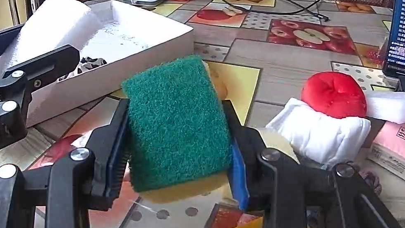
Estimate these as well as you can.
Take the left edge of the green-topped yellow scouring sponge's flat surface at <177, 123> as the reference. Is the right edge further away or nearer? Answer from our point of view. nearer
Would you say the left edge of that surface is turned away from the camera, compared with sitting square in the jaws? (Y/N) Y
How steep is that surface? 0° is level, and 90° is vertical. 28 degrees
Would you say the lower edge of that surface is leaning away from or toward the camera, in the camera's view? toward the camera
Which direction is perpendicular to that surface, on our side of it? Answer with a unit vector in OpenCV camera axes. (-0.10, -0.37, -0.92)
